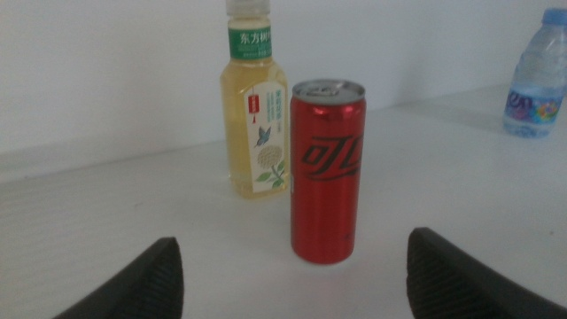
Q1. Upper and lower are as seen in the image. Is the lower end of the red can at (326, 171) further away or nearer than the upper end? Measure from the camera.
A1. Further away

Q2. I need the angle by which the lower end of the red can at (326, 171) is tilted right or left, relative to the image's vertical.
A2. Left by 1 degree

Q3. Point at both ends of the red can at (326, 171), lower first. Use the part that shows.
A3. (324, 263) and (328, 79)

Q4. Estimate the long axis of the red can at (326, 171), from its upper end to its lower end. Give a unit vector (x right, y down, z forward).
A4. (0.03, 0.88, 0.48)

